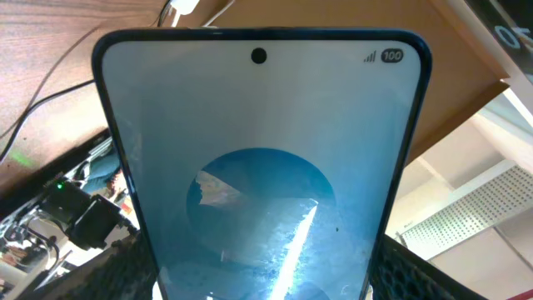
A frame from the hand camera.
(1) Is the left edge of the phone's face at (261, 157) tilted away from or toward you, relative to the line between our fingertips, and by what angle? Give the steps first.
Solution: Normal (right, down, forward): [-0.02, 0.44, -0.90]
Line between the fingertips: [1.00, 0.01, 0.00]
Result: Away by 1 deg
